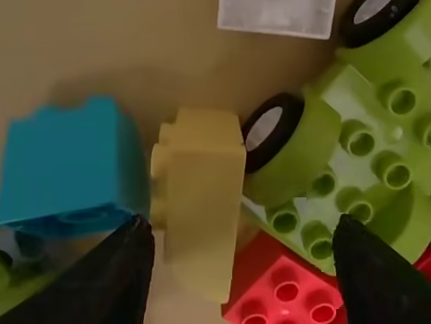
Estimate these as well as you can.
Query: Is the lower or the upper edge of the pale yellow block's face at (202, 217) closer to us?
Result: the upper edge
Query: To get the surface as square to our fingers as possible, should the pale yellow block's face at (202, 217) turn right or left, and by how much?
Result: turn it left by 5 degrees
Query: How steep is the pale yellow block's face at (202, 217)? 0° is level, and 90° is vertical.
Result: 2 degrees
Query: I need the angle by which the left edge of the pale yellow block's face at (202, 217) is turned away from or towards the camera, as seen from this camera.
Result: 0 degrees
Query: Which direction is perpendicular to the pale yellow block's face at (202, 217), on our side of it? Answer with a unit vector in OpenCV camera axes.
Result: [0.03, 0.41, -0.91]
